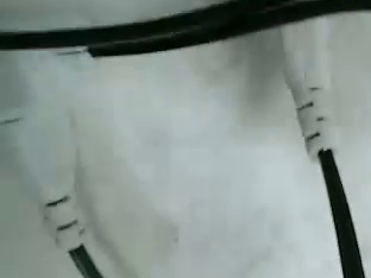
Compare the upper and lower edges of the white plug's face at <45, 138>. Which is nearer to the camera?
upper
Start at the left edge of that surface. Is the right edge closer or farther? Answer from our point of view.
closer
